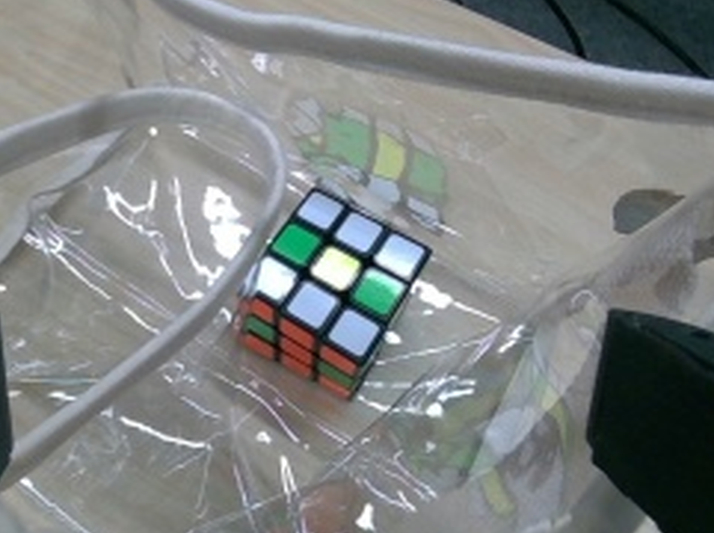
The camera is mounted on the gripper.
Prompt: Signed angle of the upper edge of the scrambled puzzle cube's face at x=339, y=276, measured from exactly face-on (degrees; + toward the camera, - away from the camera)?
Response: -25

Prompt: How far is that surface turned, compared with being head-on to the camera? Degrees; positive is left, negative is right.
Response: -8

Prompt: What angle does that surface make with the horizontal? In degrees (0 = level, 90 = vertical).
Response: 2 degrees

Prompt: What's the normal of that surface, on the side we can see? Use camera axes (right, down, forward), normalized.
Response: [0.15, -0.44, -0.89]

